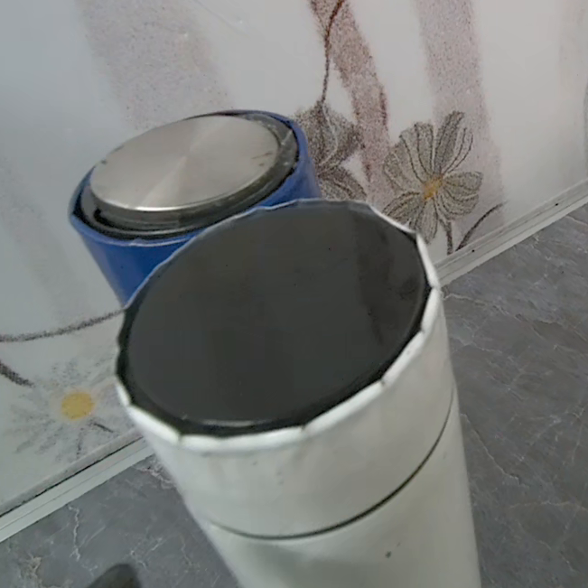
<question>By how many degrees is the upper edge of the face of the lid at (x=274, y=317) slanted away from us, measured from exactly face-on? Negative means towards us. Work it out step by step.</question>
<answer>Normal (right, down, forward): (-0.25, -0.74, -0.62)
Result: 48</answer>
